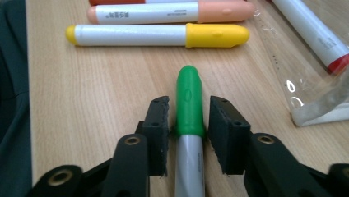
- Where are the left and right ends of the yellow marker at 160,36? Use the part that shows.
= 66,36 and 249,36
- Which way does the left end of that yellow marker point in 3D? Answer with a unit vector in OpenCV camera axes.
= [-1.00, 0.00, -0.02]
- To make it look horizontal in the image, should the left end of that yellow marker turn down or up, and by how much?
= 0 deg
